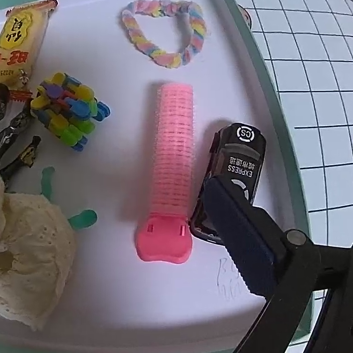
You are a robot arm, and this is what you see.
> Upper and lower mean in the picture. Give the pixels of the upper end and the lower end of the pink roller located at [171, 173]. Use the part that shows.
[175, 83] and [161, 262]
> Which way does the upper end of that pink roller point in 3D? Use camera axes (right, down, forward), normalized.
[0.05, -0.94, 0.33]
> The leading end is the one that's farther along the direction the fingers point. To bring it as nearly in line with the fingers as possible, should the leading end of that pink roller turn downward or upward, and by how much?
Turn it 41 deg down.
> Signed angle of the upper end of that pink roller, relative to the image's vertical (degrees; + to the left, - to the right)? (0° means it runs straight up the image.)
-4
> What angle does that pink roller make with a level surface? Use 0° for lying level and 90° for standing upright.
4 deg.
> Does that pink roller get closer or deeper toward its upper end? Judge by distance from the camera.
Deeper.
